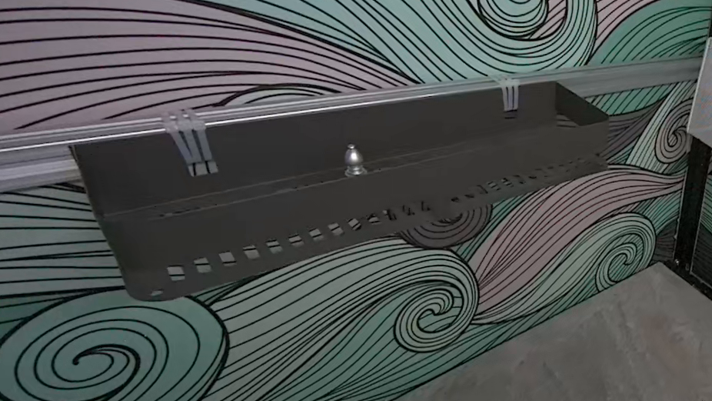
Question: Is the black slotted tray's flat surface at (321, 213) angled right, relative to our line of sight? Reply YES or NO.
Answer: YES

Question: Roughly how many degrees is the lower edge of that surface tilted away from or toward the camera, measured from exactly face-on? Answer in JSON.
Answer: {"direction": "away", "degrees": 29}

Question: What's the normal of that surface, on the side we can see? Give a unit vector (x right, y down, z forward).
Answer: [0.32, 0.46, -0.83]

